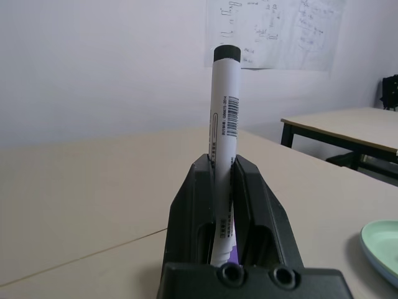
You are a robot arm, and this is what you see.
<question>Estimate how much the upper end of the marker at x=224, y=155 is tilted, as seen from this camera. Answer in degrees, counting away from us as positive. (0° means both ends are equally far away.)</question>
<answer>-1</answer>
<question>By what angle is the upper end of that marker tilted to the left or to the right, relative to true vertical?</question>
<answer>Left by 6 degrees.</answer>
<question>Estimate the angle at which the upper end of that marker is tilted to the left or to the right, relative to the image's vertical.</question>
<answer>Right by 1 degree.</answer>
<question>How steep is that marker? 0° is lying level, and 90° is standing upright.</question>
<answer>68 degrees.</answer>
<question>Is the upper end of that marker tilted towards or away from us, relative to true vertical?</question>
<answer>Away.</answer>
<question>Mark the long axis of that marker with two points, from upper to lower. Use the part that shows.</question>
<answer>x=225, y=45 and x=222, y=266</answer>
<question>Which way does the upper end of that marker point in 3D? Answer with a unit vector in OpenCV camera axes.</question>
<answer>[0.01, -1.00, 0.00]</answer>
